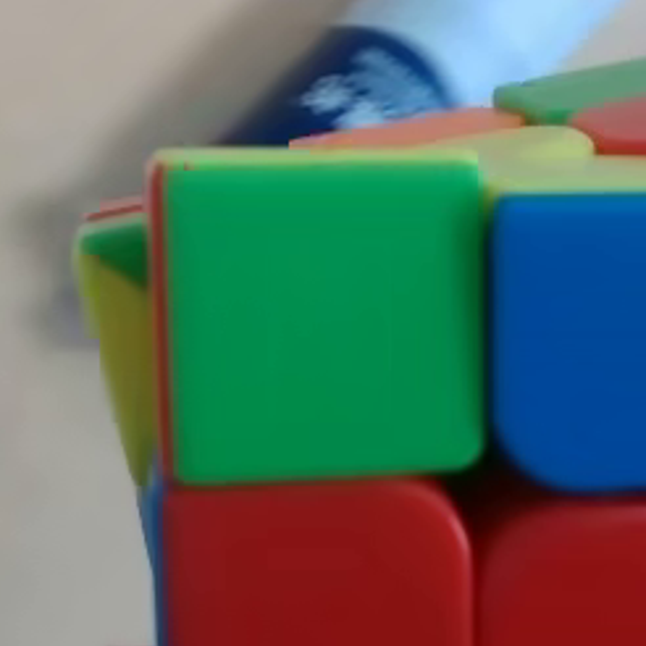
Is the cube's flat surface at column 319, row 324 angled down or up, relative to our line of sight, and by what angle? 11° down
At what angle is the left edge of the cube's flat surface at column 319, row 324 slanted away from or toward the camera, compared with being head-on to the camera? 4° toward
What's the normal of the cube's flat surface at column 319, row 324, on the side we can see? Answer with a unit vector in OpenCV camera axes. x=0.07, y=0.18, z=-0.98
